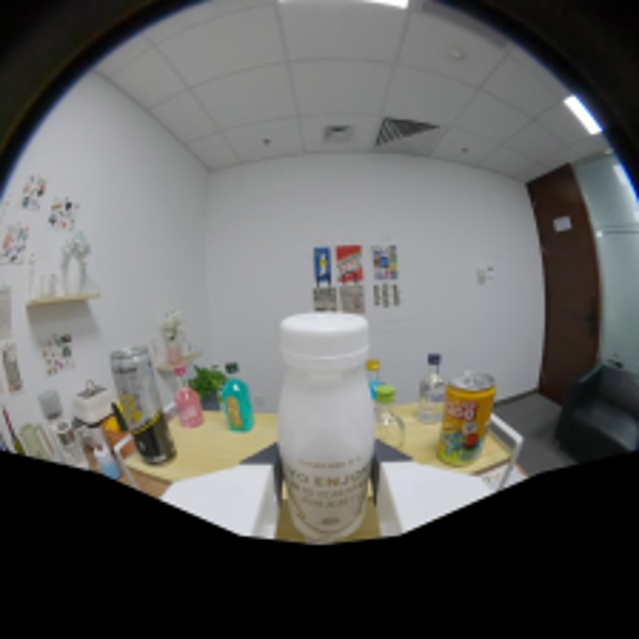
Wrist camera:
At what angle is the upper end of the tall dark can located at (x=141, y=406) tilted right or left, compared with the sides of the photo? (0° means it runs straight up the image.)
17 deg left.

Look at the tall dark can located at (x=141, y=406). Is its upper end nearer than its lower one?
Yes.

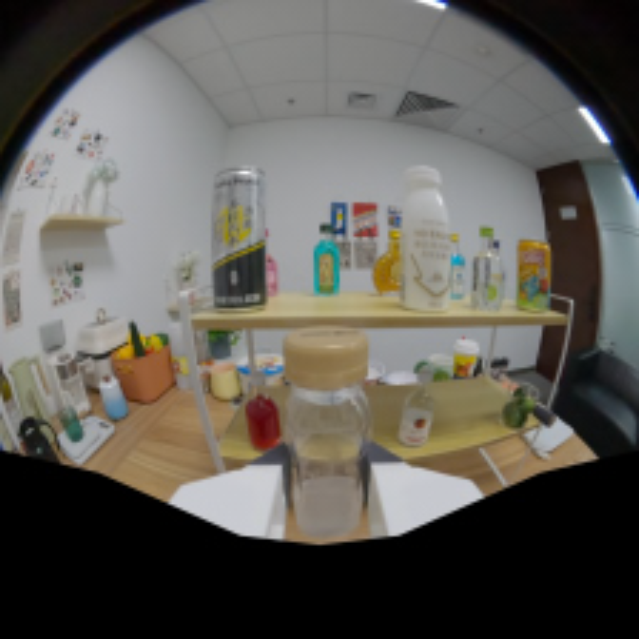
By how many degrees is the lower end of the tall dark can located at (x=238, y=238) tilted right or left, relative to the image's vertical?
1 deg right.

